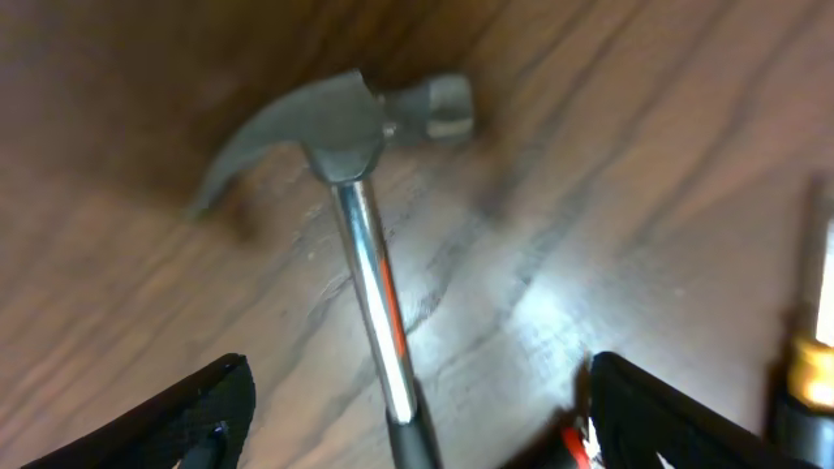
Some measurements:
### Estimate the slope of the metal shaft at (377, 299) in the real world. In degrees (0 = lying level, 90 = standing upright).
1 degree

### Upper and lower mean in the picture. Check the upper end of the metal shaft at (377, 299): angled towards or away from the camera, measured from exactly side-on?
Towards the camera

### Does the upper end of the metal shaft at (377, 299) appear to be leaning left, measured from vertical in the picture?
Yes

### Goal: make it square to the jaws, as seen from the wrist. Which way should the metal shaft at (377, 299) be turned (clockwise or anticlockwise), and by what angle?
Turn it 10 degrees clockwise

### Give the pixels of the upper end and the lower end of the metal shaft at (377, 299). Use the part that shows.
(348, 183) and (409, 422)

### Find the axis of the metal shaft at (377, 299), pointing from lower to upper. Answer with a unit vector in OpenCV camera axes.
x=-0.18, y=-0.90, z=-0.41

